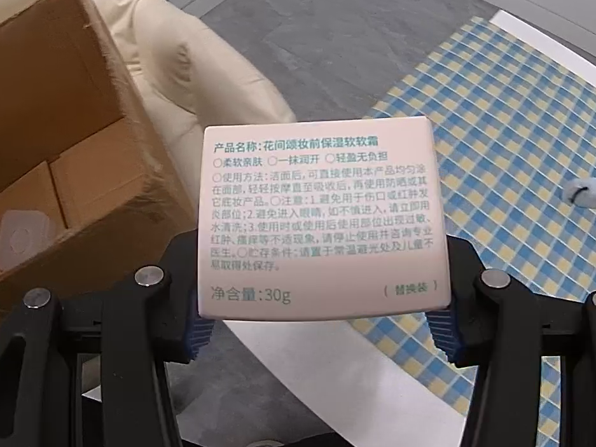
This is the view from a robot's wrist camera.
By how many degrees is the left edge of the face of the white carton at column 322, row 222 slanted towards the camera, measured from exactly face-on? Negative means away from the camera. -1
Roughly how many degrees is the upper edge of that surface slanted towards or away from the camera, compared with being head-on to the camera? away from the camera by 7 deg
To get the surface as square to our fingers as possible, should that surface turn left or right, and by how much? turn it right by 3 deg
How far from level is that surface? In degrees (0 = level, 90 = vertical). 14 deg
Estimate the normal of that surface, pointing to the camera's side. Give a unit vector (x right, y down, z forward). x=-0.08, y=-0.12, z=-0.99
